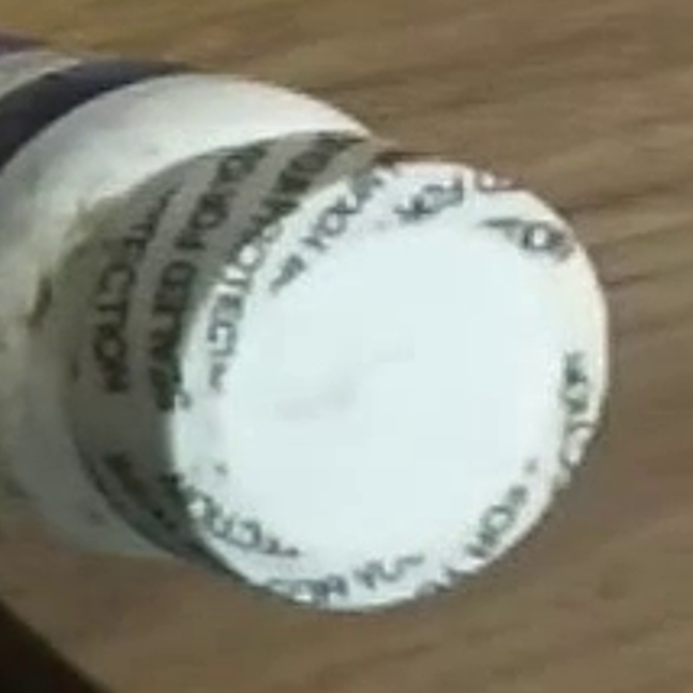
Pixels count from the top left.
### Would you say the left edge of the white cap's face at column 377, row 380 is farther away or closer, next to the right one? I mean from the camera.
closer

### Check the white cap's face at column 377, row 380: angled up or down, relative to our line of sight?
down

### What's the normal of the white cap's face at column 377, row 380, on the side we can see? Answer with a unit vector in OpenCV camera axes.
[0.62, 0.24, -0.75]

